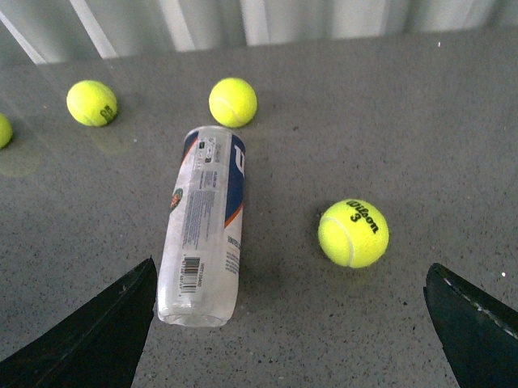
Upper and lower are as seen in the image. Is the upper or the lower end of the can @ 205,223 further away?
upper
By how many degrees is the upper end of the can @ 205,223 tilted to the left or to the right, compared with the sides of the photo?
7° right
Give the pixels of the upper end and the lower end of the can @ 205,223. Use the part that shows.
217,126 and 193,326
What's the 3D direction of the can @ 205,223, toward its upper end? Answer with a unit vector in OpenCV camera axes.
[0.01, -0.81, 0.59]
